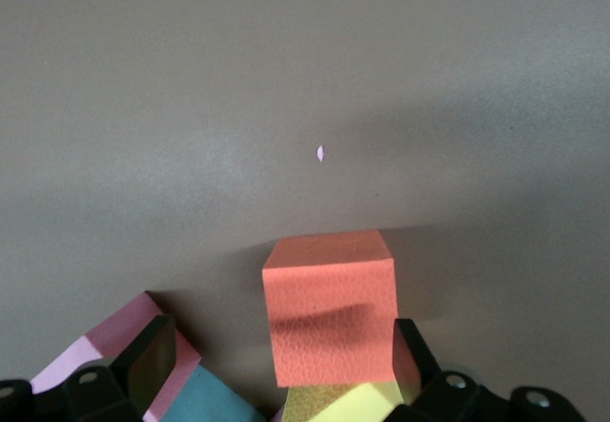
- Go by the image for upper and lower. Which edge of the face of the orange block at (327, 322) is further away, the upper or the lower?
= Lower.
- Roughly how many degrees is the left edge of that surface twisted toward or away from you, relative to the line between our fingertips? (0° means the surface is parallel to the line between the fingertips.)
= 5° away.
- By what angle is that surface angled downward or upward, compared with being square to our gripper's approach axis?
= 2° down.
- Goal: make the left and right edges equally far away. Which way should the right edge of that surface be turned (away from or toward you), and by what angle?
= Turn it 3° away from me.
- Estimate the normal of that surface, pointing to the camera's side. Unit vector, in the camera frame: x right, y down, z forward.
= x=-0.10, y=0.16, z=-0.98
